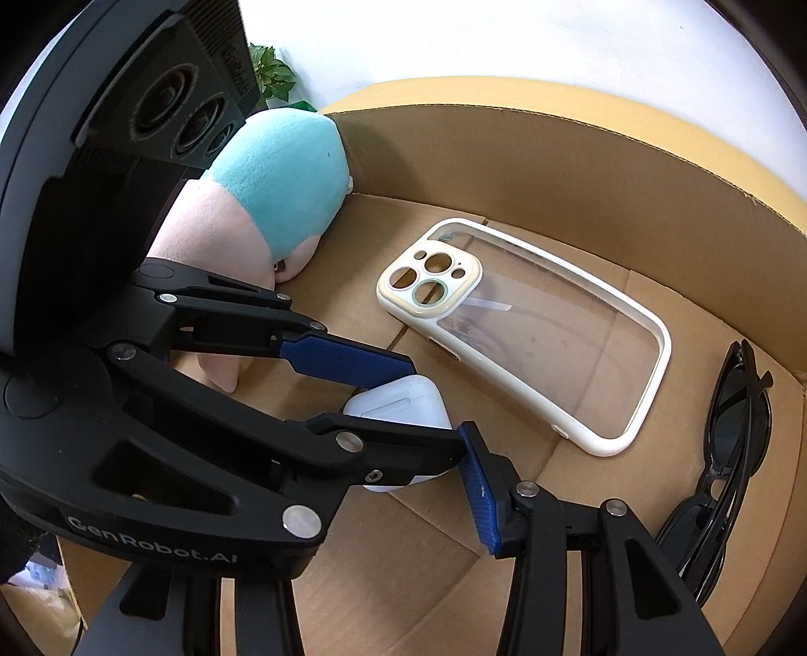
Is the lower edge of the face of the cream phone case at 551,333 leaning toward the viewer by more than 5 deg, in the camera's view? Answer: Yep.
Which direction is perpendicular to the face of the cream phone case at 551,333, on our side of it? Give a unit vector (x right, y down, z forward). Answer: [-0.30, -0.50, -0.82]
